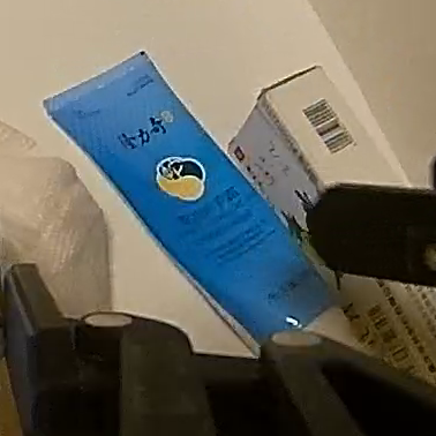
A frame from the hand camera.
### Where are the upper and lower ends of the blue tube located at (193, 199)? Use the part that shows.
(82, 67) and (300, 333)

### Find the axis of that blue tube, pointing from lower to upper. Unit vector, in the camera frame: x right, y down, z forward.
[-0.61, -0.73, 0.30]

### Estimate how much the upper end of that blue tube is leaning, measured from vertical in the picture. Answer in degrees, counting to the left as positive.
39

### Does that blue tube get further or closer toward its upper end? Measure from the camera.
further

